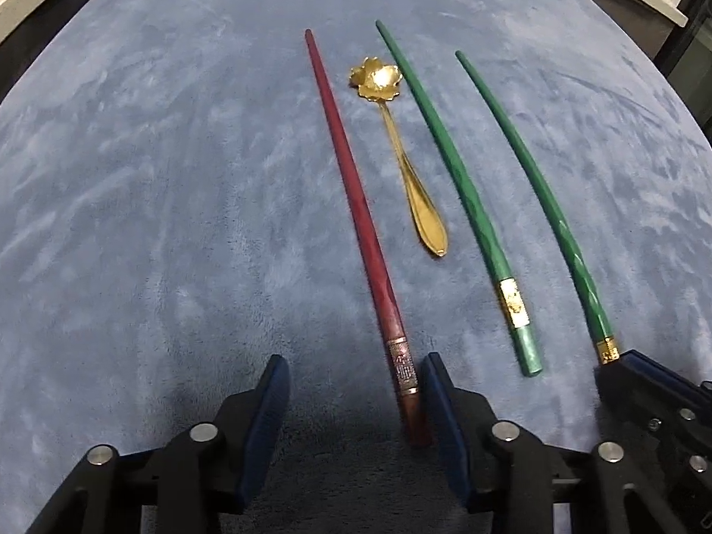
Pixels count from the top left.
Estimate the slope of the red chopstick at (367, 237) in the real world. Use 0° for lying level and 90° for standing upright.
0°

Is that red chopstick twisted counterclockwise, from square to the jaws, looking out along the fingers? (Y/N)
Y

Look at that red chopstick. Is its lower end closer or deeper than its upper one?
closer

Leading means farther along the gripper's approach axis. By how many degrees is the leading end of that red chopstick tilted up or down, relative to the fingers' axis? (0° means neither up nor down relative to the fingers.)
up by 51°

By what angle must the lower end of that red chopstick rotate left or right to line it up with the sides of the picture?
turn it left by 16°

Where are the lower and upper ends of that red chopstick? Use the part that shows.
(422, 446) and (306, 29)

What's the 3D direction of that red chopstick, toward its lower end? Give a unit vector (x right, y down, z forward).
(0.23, 0.89, -0.39)

